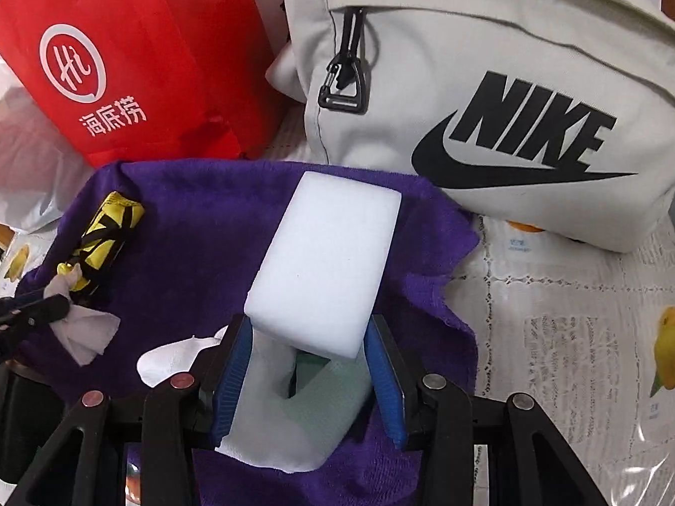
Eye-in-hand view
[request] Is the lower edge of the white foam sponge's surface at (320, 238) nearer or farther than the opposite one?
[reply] Nearer.
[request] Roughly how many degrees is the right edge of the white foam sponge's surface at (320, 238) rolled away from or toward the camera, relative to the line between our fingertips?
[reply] 9° toward the camera.
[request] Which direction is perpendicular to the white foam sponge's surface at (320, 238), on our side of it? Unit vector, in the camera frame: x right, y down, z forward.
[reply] [-0.07, -0.52, -0.85]
